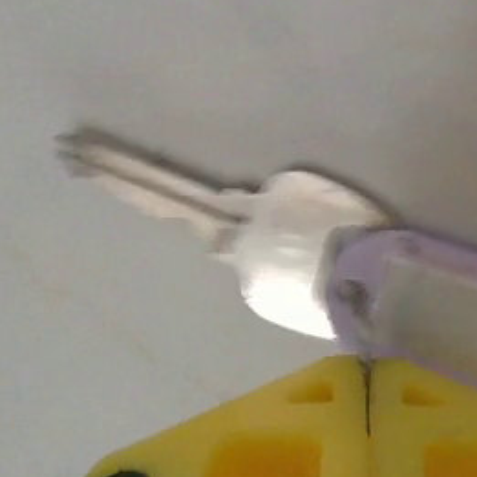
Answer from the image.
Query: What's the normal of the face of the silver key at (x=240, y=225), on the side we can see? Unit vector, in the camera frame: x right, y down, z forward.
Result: (-0.49, 0.48, -0.73)
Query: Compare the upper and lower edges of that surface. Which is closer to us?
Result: Upper
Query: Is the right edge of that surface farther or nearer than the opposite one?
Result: Nearer
